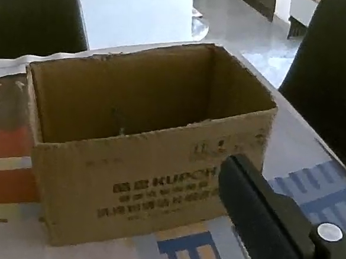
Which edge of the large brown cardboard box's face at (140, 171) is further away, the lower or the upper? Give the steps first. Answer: Normal (right, down, forward): (0.31, 0.62, -0.72)
Result: Lower.
